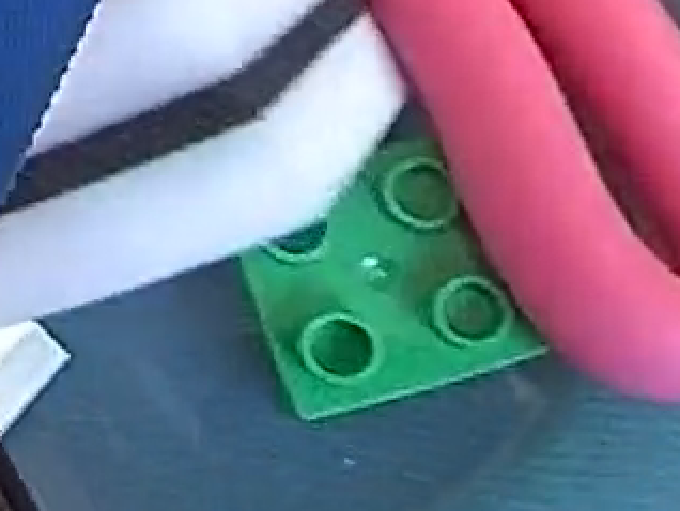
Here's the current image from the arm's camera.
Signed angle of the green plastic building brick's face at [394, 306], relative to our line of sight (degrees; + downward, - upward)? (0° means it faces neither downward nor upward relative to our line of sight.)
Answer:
-2
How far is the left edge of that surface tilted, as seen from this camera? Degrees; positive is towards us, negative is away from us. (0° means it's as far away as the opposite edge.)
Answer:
-2
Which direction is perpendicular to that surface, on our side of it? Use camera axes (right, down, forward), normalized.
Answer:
[-0.06, -0.07, -1.00]
